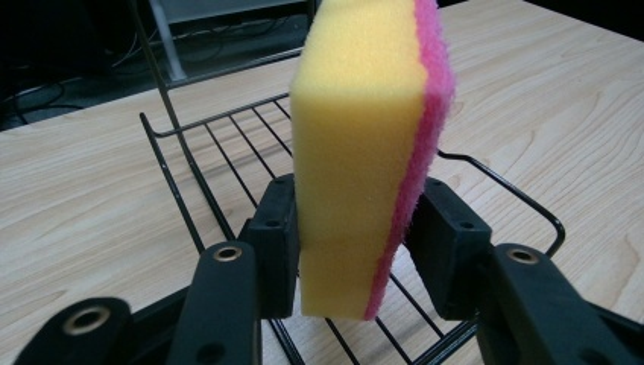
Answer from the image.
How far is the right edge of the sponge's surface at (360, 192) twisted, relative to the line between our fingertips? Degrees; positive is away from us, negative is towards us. -8
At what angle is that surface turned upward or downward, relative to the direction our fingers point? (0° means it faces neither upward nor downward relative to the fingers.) 31° downward
